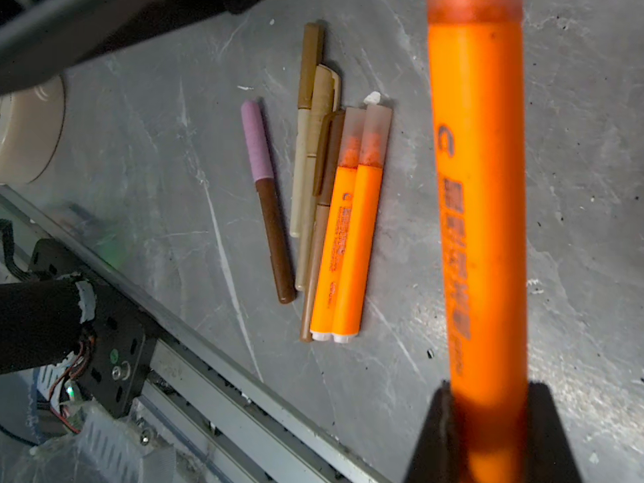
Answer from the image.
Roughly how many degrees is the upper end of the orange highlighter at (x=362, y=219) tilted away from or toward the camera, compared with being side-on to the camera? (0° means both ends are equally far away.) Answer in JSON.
{"direction": "toward", "degrees": 5}
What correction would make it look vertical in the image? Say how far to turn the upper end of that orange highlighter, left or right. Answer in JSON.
{"turn": "left", "degrees": 9}
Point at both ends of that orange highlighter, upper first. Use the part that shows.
(x=379, y=105) and (x=343, y=342)
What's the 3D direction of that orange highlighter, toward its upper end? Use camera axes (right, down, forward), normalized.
x=0.13, y=-0.98, z=-0.13
